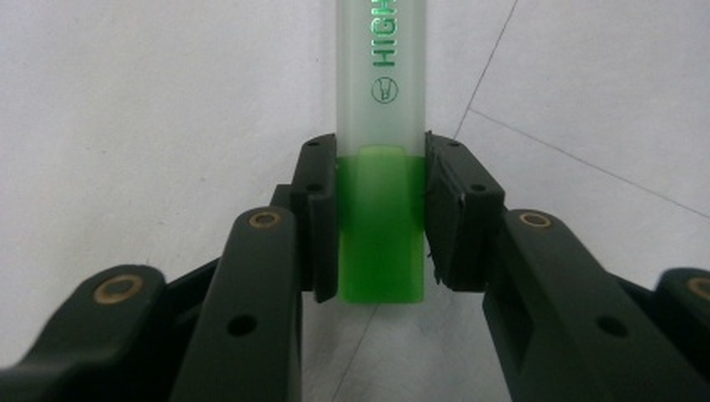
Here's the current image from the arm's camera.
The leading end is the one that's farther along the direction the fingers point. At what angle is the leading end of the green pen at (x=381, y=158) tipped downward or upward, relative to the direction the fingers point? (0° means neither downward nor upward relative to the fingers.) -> 74 degrees upward
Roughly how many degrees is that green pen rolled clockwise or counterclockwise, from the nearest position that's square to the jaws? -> 0 degrees
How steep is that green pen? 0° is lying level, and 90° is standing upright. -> 2 degrees
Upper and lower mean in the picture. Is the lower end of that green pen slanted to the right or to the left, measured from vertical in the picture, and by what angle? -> 0 degrees
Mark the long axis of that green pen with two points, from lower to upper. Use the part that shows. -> (x=379, y=303) and (x=382, y=0)
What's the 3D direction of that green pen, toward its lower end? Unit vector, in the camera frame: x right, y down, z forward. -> x=-0.01, y=1.00, z=0.02
